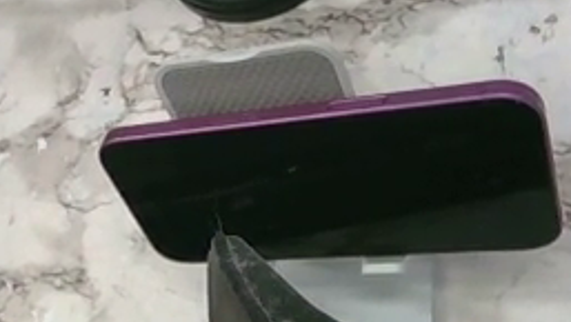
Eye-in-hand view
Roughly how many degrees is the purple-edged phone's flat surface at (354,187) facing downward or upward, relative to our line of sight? down by 47 deg
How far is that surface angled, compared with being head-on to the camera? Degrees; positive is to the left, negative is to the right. 9
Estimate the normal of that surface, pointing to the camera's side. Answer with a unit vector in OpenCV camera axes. (-0.16, 0.71, -0.69)
